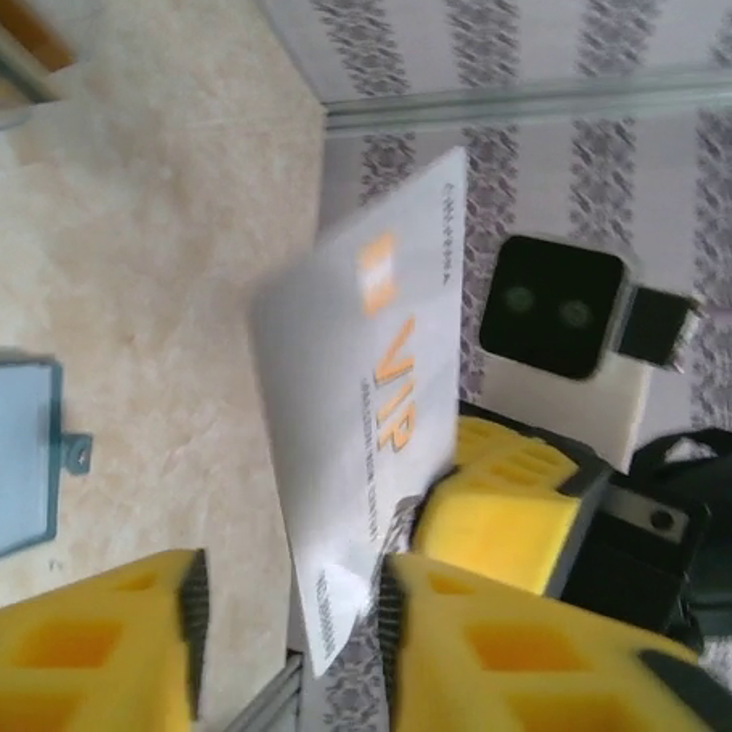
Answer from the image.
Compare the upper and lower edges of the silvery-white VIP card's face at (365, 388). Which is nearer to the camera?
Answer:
upper
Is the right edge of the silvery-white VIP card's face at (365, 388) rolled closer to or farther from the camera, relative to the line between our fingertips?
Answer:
farther
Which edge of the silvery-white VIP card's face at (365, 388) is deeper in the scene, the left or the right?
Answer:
right
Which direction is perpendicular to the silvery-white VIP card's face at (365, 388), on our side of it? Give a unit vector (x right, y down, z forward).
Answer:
x=0.83, y=0.30, z=-0.46
